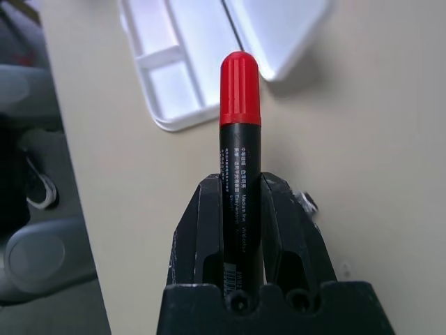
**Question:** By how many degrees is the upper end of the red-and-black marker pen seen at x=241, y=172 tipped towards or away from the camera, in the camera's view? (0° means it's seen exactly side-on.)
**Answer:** 2° away from the camera.

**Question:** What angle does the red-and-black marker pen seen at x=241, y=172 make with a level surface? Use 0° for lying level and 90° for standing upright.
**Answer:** 11°.

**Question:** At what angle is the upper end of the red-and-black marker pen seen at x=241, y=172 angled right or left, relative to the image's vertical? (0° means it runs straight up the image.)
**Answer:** 2° left.

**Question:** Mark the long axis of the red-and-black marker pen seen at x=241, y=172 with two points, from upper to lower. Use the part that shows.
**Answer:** x=237, y=51 and x=244, y=295

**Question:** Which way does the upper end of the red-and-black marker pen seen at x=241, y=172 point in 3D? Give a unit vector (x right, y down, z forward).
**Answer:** [-0.02, -1.00, 0.05]

